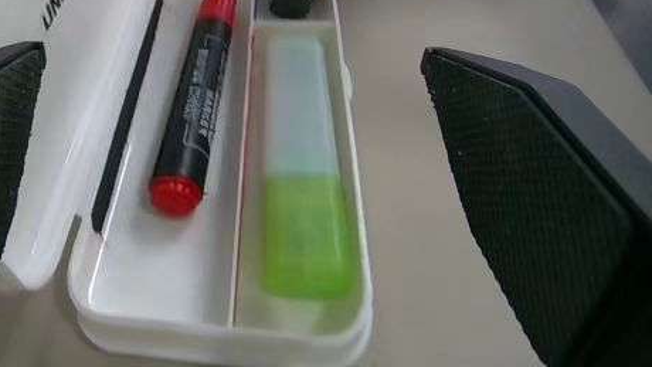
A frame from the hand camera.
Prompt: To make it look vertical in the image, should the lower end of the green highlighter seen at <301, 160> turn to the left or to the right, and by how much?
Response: turn it left by 5°

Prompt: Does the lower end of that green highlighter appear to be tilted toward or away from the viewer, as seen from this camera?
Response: toward

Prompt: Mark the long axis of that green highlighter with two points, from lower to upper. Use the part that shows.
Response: <314, 299> and <289, 34>

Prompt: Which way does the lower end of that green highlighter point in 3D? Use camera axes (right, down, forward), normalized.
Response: [0.08, 0.76, -0.64]

